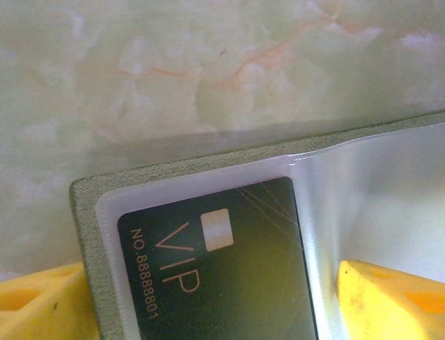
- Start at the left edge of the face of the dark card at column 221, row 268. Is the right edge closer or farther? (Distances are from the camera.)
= Farther
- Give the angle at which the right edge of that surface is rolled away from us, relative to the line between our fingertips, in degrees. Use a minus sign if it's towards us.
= 17
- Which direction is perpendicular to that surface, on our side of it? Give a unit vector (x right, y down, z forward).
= x=0.28, y=-0.01, z=-0.96
